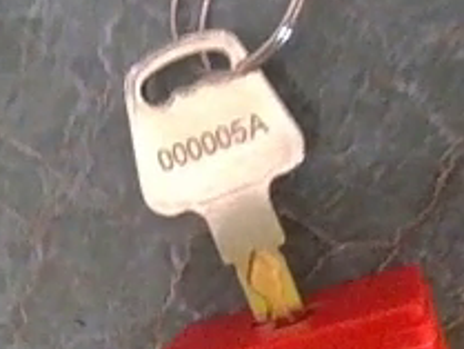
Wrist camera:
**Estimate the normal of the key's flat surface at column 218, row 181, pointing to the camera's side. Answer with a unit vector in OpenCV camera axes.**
(-0.21, 0.15, -0.97)

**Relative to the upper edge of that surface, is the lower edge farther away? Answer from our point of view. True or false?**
true

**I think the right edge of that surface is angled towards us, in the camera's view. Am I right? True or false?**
true

